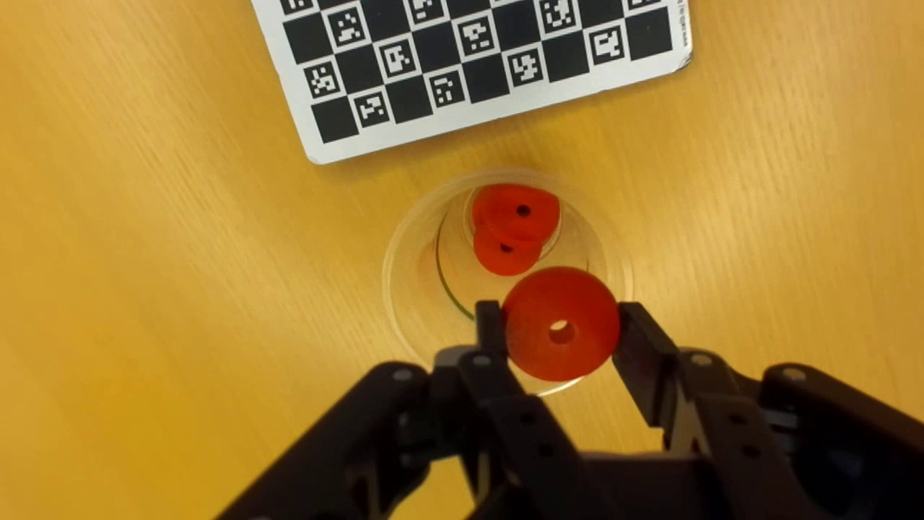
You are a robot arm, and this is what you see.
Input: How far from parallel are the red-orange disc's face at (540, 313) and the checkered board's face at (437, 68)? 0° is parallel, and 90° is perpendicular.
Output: 2°
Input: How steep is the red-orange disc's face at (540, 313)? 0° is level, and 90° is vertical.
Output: 6°
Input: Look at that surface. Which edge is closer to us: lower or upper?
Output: the upper edge
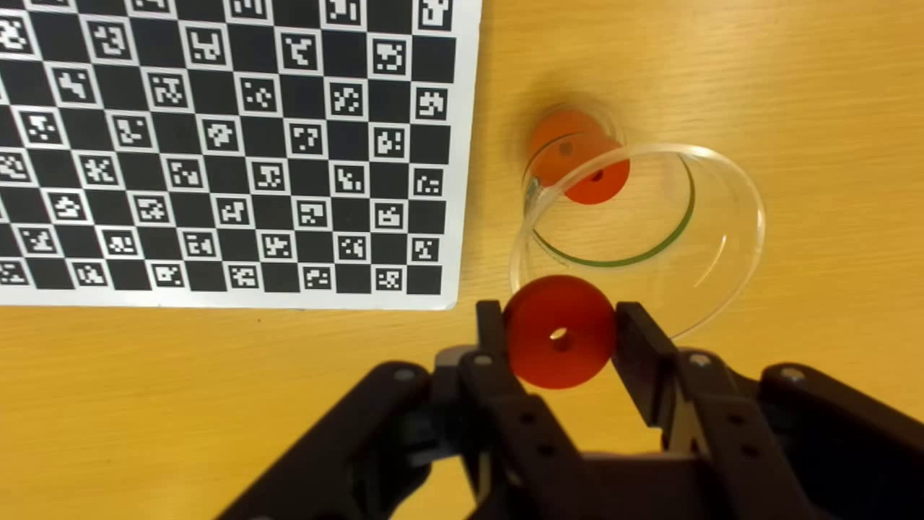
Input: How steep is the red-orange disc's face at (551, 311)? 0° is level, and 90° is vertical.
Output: 21°
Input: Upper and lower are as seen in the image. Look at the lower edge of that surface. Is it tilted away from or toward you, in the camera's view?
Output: away from me
